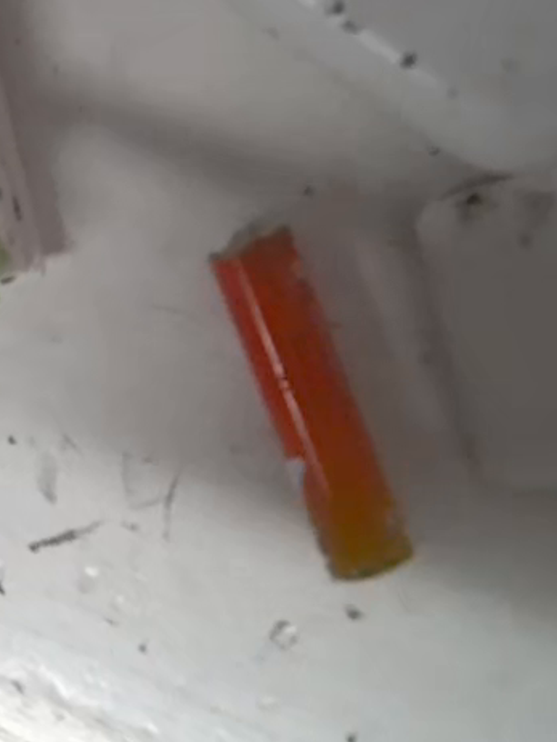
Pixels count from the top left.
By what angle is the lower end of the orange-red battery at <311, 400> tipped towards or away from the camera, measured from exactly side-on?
7° away
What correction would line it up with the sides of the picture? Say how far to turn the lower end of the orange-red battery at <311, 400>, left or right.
turn it 21° left
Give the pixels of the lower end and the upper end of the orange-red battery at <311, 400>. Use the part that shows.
<378, 573> and <248, 235>
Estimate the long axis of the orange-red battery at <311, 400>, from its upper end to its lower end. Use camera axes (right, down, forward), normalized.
(0.36, 0.93, 0.10)
